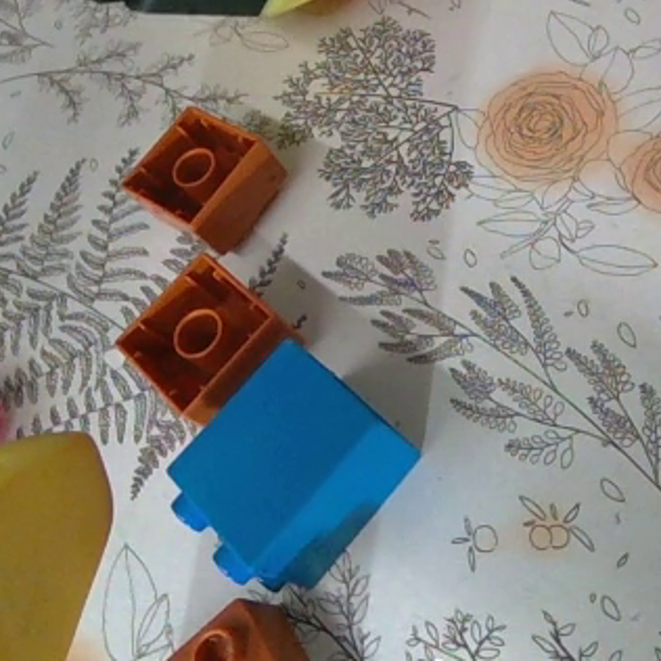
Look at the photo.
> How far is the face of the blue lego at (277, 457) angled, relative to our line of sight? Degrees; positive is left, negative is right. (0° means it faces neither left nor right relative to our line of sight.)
26
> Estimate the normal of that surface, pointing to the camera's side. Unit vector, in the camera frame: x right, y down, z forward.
(-0.37, -0.36, -0.85)
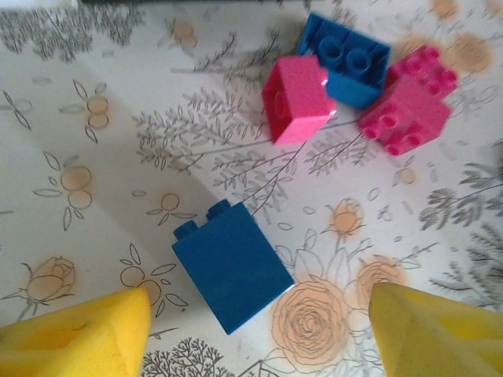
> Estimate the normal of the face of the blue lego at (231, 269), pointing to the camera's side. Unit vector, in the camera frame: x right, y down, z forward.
(0.17, -0.22, -0.96)
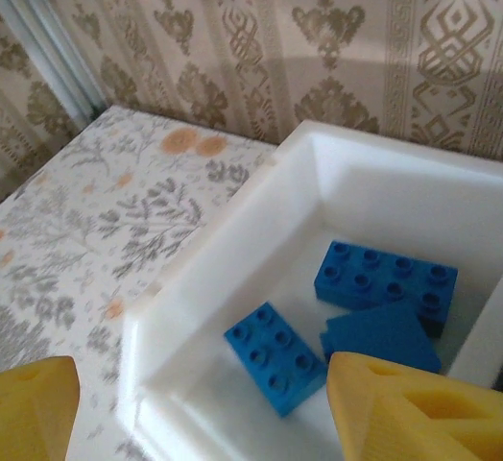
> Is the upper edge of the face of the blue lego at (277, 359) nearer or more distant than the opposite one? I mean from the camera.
more distant
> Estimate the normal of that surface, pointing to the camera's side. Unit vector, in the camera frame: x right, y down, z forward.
(-0.24, -0.55, -0.80)
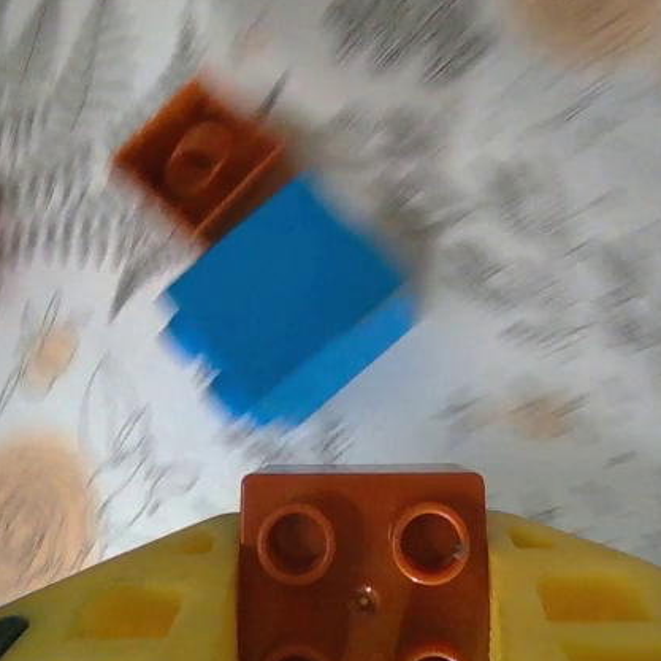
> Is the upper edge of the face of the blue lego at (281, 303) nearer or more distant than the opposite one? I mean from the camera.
more distant
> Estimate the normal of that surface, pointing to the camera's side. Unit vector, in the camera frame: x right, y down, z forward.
(-0.19, -0.26, -0.95)
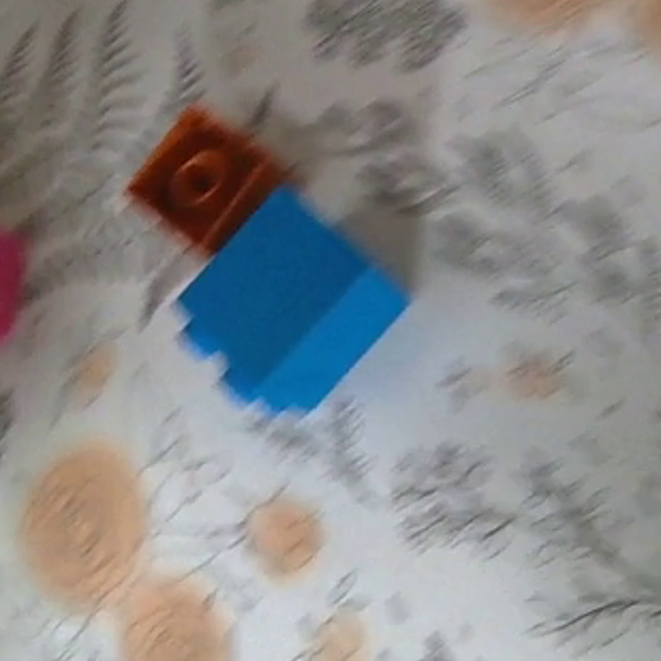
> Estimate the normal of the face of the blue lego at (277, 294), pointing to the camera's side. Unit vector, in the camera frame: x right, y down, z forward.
(-0.35, -0.22, -0.91)
